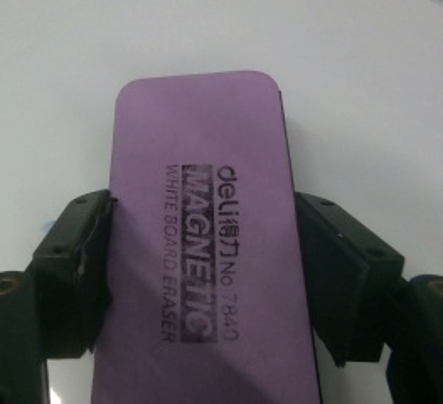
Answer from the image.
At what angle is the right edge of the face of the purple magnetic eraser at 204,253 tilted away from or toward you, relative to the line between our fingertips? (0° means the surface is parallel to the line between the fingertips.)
Toward by 8 degrees.

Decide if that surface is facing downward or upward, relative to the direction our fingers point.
Up.

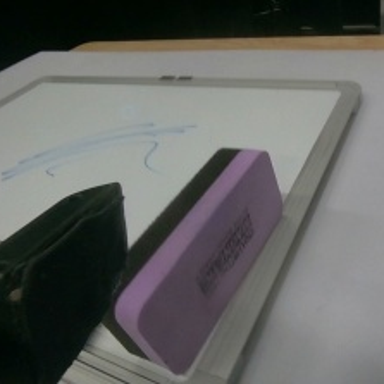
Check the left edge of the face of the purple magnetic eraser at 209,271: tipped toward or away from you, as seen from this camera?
Toward.

